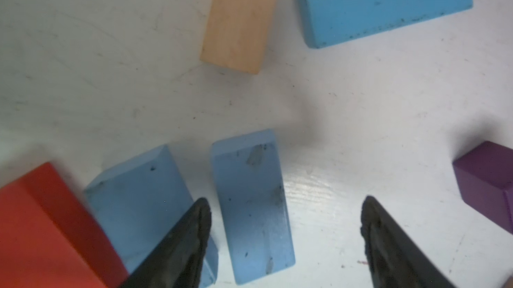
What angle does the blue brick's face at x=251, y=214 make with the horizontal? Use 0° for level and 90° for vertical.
2°
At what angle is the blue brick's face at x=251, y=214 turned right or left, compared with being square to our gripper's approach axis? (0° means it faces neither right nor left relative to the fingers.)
12° right
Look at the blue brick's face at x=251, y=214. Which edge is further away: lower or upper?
Lower
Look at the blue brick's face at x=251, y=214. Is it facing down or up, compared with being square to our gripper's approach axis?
Up
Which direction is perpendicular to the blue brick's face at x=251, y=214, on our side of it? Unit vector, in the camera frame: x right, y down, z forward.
x=0.07, y=0.40, z=-0.91
